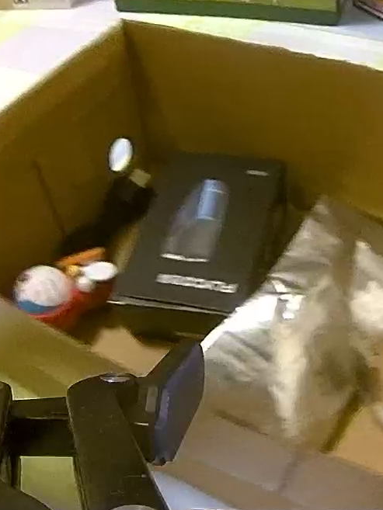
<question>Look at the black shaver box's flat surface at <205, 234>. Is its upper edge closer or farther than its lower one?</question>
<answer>Farther.</answer>
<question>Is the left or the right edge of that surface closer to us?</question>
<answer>Right.</answer>
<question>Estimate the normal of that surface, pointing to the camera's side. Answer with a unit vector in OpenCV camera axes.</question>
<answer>[-0.16, -0.63, -0.76]</answer>
